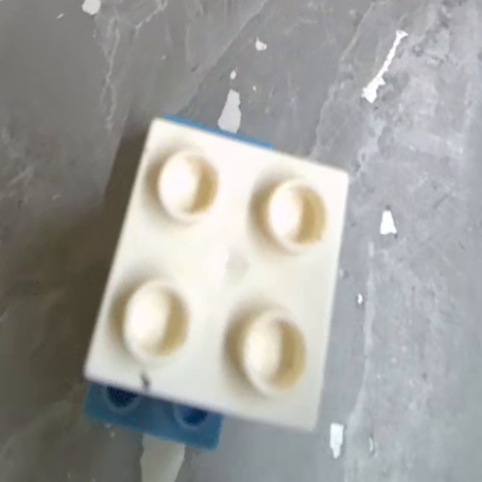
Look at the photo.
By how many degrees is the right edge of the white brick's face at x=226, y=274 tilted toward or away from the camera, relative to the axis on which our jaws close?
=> away by 6°
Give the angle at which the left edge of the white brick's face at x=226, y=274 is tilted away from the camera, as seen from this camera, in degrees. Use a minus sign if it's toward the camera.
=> -4
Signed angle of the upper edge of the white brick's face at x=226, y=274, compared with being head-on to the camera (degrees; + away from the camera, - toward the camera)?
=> -3
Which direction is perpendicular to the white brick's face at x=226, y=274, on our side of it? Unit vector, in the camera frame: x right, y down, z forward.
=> x=0.09, y=0.01, z=-1.00
